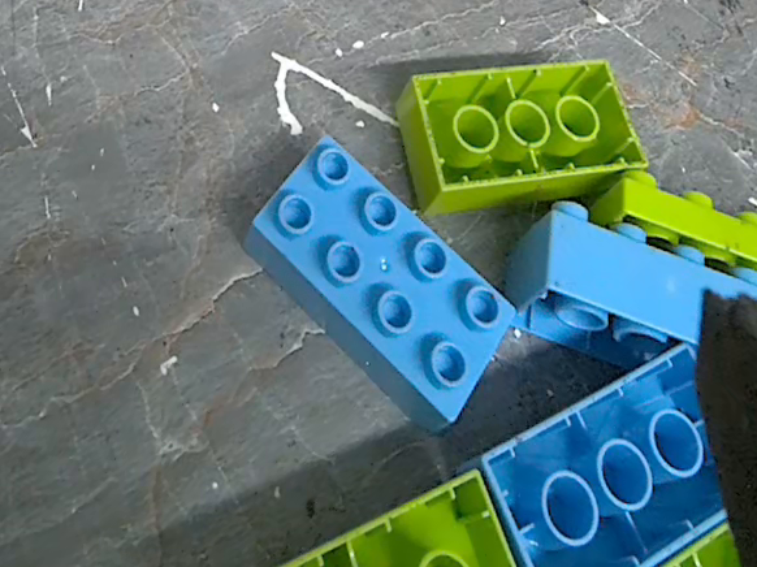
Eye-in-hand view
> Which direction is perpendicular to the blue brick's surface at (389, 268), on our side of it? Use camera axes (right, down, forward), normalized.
[0.24, -0.25, -0.94]
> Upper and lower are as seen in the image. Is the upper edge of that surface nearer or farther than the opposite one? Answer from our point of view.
Farther
